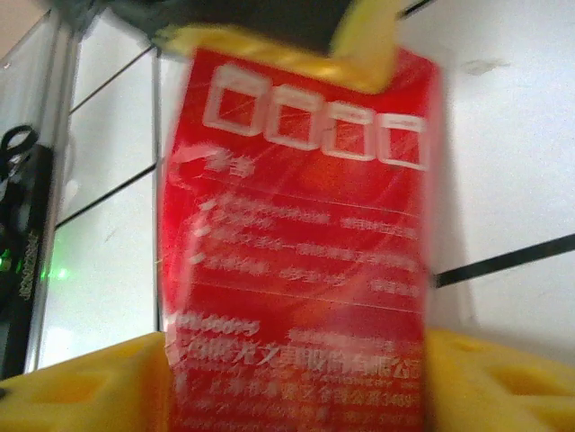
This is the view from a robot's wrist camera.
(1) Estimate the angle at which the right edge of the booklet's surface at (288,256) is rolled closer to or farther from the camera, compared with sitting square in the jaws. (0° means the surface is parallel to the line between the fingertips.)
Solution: 15° farther from the camera
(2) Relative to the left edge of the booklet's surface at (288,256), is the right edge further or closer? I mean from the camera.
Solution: further
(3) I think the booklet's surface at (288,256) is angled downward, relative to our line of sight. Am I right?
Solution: no
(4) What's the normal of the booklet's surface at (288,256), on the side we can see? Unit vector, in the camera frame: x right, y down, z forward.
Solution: (0.25, -0.30, -0.92)
